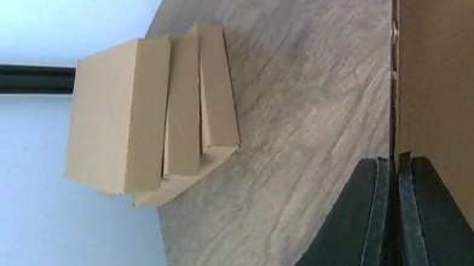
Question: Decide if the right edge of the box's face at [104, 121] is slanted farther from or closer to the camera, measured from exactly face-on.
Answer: closer to the camera

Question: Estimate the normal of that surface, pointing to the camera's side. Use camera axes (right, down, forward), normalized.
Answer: (-0.88, 0.00, -0.47)

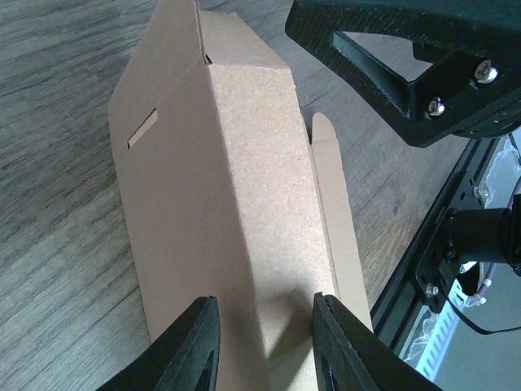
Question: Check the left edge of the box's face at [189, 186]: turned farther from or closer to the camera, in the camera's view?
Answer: farther from the camera

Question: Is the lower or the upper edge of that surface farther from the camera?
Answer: the lower edge

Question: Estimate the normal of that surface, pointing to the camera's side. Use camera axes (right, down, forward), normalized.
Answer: (-0.80, 0.15, -0.58)

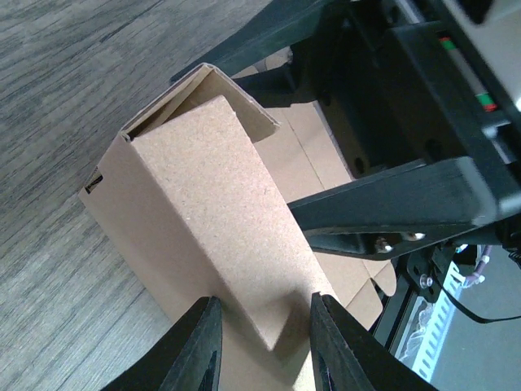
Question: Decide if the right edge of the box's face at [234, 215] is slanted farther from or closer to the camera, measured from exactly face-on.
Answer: farther from the camera

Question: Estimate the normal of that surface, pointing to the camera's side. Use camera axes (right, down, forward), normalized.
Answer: (0.49, -0.07, -0.87)

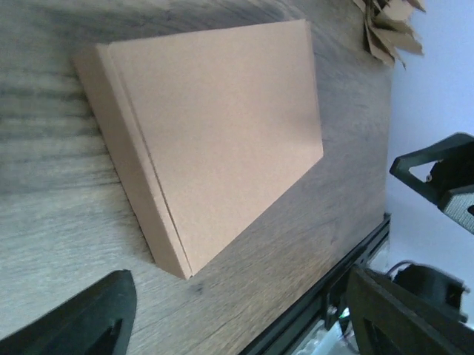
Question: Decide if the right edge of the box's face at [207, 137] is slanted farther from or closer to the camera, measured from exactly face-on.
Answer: farther from the camera

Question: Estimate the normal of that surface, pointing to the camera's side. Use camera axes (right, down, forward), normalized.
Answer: (0.76, 0.07, -0.65)

